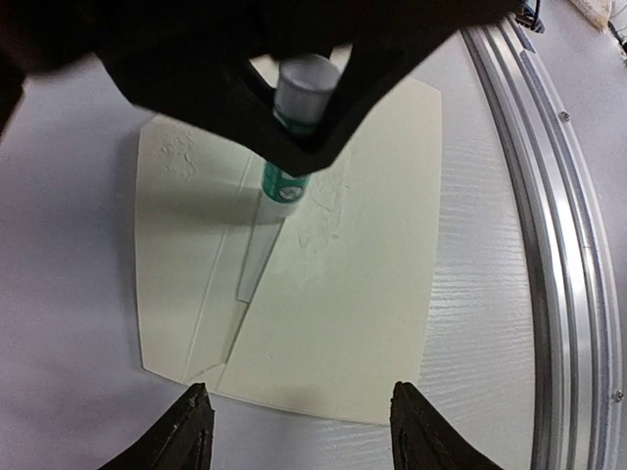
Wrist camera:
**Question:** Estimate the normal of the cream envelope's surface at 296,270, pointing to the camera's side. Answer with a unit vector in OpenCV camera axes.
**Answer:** [0.22, -0.28, -0.93]

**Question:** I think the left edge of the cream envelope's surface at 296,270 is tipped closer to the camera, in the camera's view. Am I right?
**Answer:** yes

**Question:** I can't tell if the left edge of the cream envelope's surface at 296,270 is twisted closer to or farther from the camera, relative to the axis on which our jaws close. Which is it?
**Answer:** closer

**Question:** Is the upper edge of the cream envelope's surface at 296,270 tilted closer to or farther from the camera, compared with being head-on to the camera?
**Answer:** farther

